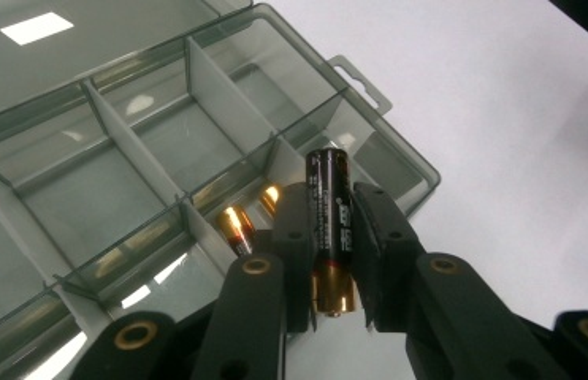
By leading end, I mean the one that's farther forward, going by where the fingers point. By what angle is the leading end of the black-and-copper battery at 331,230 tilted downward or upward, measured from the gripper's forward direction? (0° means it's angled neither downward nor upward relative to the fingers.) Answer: Upward by 63°.
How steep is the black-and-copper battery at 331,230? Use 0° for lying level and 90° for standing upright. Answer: 13°.
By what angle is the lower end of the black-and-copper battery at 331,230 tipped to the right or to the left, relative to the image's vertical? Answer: To the right by 2°.
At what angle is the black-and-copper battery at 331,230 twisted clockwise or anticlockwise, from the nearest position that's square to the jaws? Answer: Anticlockwise by 1°.
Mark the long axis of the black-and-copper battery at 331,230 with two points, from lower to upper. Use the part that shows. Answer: 334,315 and 328,149
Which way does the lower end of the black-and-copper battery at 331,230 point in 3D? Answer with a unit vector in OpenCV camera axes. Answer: (0.02, 0.99, -0.17)
